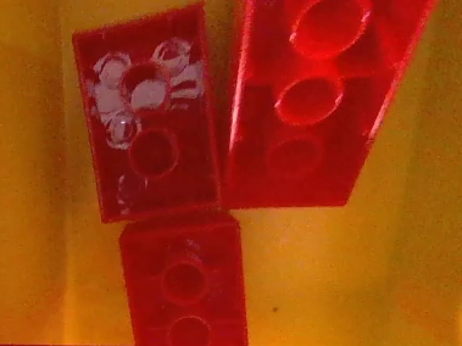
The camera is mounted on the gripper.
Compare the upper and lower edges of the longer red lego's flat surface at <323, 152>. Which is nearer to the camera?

Upper.

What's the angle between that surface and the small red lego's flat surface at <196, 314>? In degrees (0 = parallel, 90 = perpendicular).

35°.

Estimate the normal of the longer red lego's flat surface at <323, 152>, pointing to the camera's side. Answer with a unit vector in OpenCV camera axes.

[0.03, 0.62, -0.78]

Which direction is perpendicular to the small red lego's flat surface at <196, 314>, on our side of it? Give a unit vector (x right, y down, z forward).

[0.19, 0.08, -0.98]

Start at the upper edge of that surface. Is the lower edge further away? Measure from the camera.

Yes.

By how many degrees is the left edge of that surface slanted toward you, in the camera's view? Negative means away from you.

8

